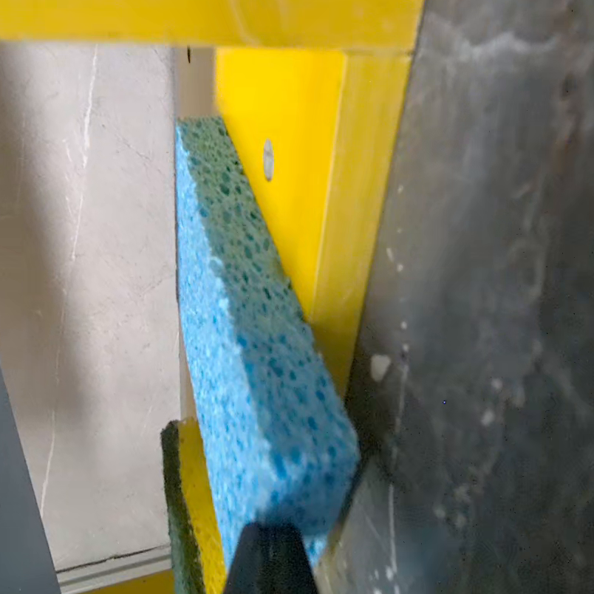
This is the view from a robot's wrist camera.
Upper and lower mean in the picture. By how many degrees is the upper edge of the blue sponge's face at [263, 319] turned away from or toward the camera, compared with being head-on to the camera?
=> Away by 42 degrees.
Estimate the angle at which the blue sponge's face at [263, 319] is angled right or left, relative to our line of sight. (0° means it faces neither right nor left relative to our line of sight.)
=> Right by 3 degrees.
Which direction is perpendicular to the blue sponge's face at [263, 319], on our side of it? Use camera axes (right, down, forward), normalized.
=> [0.08, -0.70, -0.71]
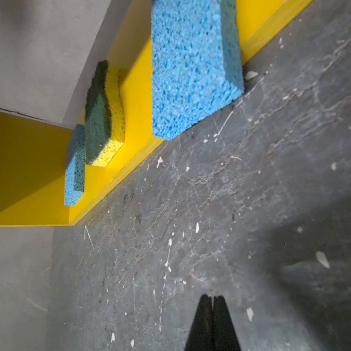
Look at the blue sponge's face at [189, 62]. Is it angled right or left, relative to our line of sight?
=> Left.
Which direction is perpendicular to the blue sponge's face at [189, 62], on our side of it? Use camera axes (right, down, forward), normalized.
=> [-0.81, -0.14, -0.57]
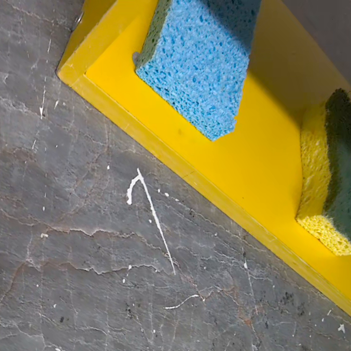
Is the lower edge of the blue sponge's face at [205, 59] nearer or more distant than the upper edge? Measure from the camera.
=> Nearer.
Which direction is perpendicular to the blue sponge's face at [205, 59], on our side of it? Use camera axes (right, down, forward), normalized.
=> [0.76, -0.29, -0.59]
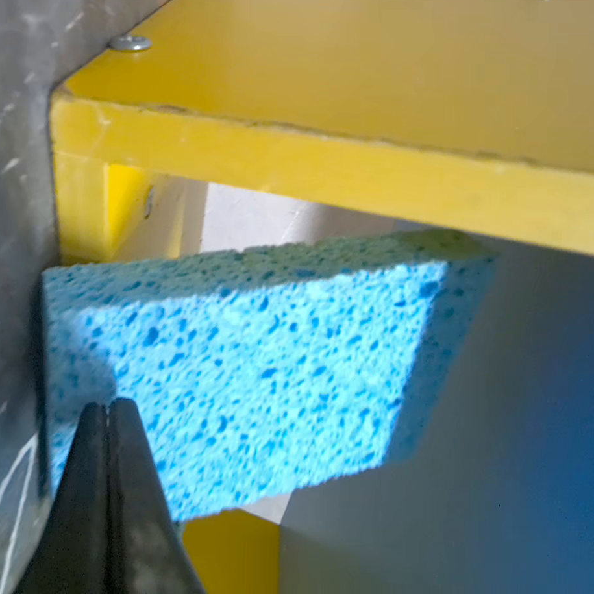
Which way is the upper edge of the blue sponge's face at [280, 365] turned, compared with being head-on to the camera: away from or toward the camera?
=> Toward.
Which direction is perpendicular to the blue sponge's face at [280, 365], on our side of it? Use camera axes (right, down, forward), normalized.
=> [0.56, 0.52, -0.65]
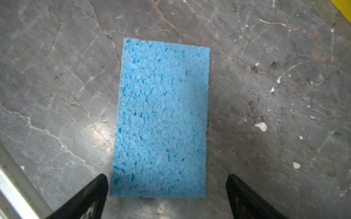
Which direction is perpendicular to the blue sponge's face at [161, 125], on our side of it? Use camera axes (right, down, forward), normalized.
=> [0.15, -0.09, -0.99]
